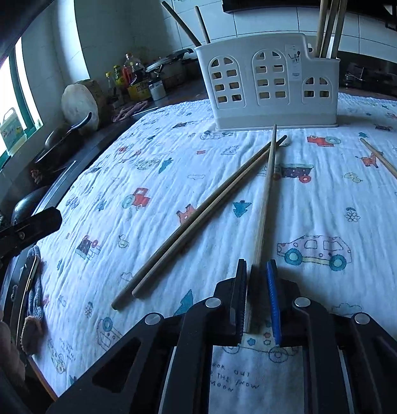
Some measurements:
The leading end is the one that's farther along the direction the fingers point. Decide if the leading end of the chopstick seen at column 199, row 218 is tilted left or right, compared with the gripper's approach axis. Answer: Right.
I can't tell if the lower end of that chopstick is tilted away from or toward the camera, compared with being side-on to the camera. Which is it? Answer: Toward.
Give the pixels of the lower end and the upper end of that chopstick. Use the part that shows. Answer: column 134, row 297 and column 270, row 144
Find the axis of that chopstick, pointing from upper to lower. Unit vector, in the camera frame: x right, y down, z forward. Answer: (-0.65, 0.68, -0.35)
